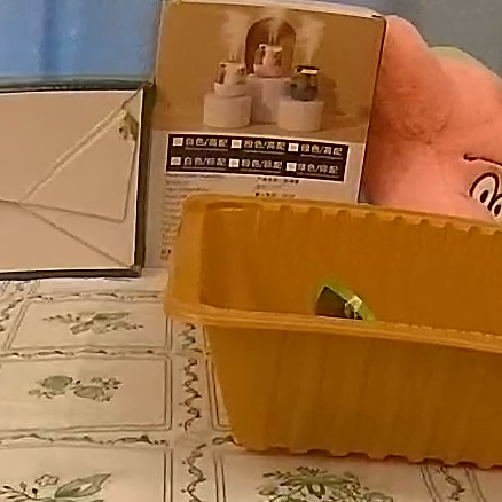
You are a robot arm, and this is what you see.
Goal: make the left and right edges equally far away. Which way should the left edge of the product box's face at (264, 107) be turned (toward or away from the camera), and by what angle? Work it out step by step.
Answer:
Normal (right, down, forward): [0.09, 0.25, -0.96]
Result: Turn it away from the camera by 6 degrees
